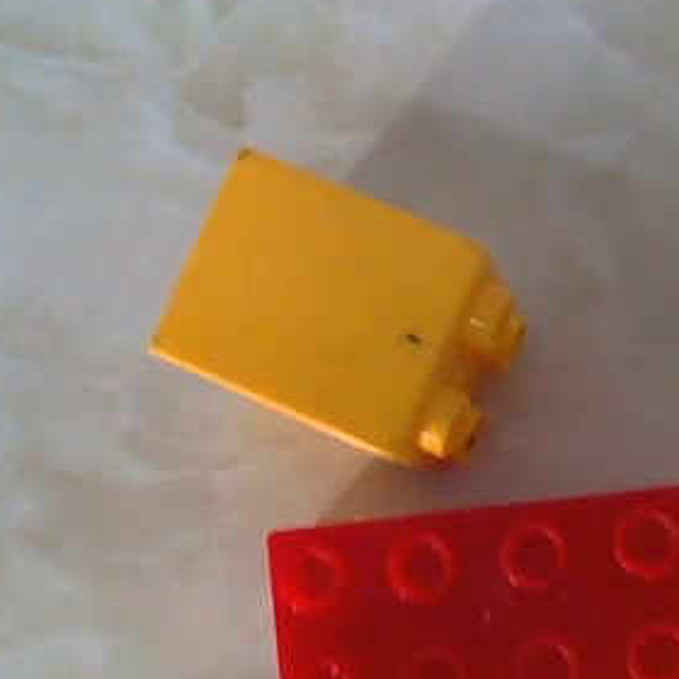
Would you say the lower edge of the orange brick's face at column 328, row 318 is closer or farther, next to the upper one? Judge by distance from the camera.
closer
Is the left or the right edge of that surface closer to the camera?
the right edge
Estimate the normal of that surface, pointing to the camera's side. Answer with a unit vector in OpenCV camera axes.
(-0.28, -0.21, -0.94)
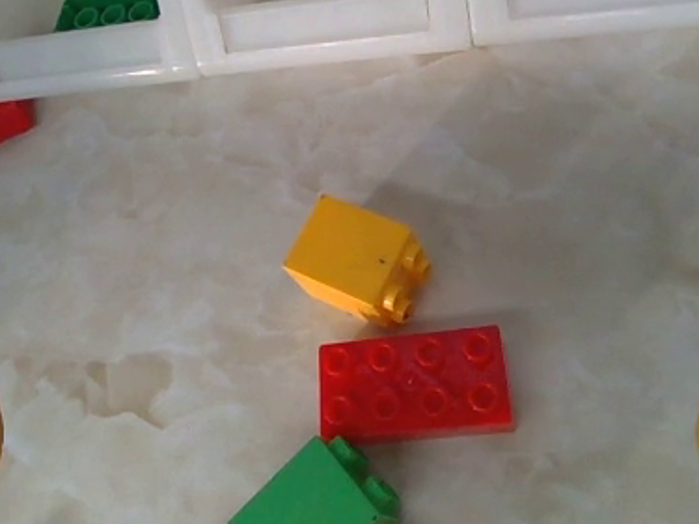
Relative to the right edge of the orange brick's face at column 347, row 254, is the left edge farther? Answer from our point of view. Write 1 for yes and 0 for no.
1
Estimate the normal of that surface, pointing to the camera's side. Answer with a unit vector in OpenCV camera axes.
(-0.26, -0.36, -0.90)
